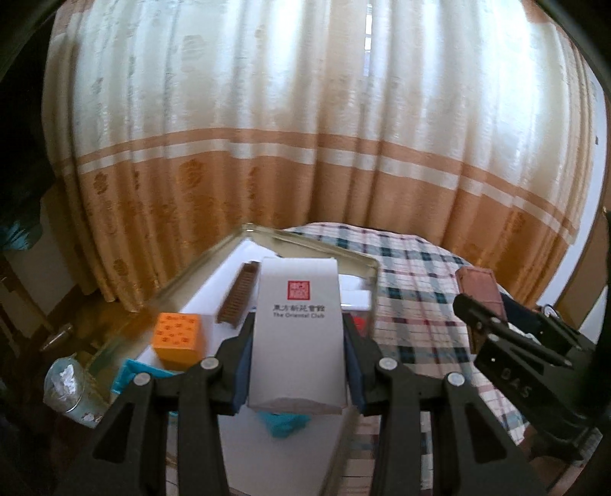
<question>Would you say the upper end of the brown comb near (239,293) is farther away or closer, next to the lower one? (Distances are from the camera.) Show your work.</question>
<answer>Ends: upper (254,260); lower (225,327)
Axis, lower to upper (right, down, forward): [0.09, -0.54, 0.84]
Result: Farther away</answer>
